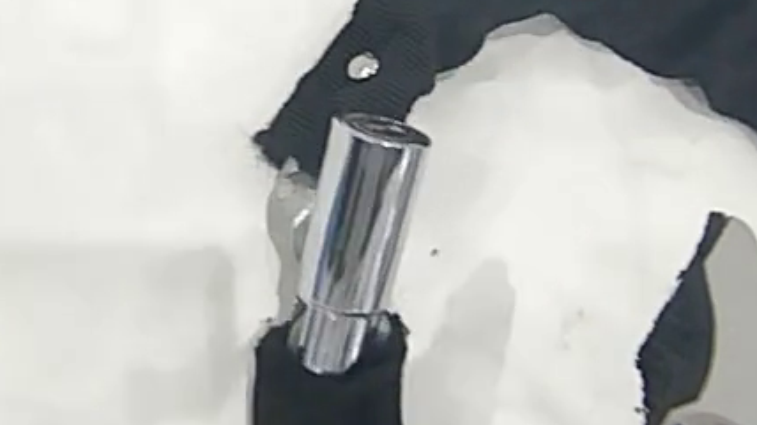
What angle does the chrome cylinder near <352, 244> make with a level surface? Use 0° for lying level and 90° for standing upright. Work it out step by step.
Ends: lower <322, 374>; upper <381, 116>
Axis, upper to lower (right, down, forward): [-0.22, 0.95, 0.22]
Up: [0.18, -0.14, -0.97]
Result: 23 degrees
